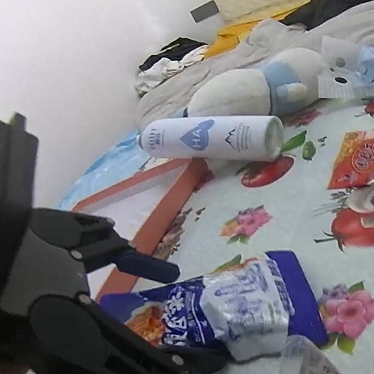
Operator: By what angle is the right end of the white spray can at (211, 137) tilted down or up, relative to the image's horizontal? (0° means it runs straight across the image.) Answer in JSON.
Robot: {"direction": "none", "degrees": 0}
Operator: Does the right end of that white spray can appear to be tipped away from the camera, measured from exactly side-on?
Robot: no
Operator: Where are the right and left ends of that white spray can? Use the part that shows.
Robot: (282, 139) and (139, 140)
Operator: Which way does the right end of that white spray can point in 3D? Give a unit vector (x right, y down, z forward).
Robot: x=0.79, y=0.07, z=-0.61
